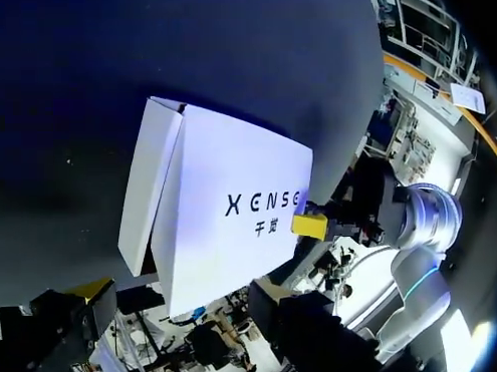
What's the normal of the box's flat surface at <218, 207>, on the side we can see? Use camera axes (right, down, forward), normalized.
(0.79, 0.18, -0.58)
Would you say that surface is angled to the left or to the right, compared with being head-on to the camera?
Right.
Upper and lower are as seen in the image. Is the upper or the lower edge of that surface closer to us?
Upper.
